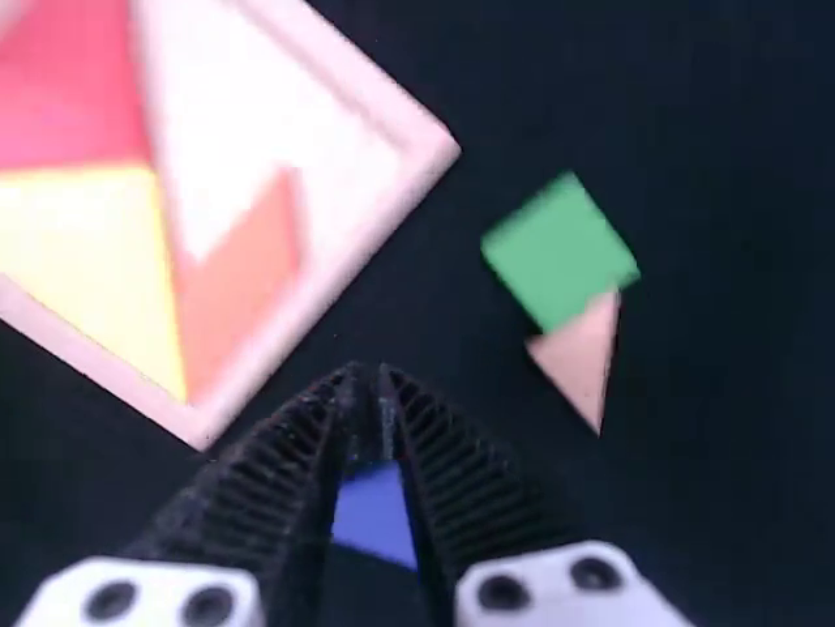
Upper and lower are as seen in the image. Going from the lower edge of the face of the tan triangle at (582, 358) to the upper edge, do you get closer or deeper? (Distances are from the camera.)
closer
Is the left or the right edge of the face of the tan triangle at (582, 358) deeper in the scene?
the right edge
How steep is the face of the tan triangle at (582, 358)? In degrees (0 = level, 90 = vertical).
2°
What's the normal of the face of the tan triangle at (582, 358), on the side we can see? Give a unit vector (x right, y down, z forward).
[0.14, 0.21, -0.97]
